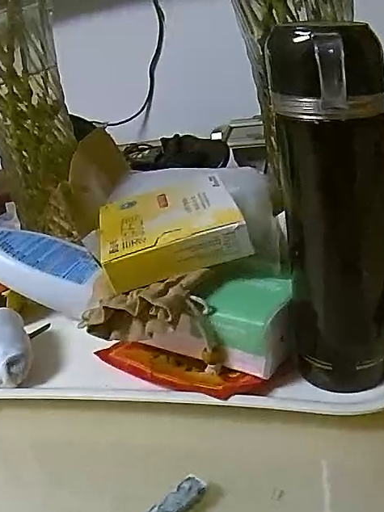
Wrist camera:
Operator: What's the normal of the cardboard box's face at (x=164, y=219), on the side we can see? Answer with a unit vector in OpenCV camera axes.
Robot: [-0.26, -0.85, -0.46]
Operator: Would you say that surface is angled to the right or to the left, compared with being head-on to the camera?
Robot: left
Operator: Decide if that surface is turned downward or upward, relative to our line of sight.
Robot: up
